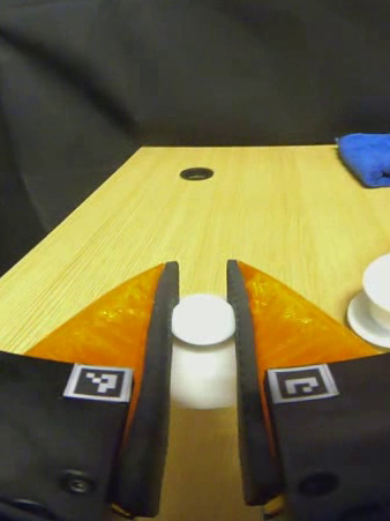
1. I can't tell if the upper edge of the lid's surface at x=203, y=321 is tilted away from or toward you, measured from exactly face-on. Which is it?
Away
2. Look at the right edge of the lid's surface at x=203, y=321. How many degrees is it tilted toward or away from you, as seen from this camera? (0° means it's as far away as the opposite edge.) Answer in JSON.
{"direction": "toward", "degrees": 2}
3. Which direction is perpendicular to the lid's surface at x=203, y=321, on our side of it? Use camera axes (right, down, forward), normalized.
x=-0.04, y=-0.78, z=-0.63
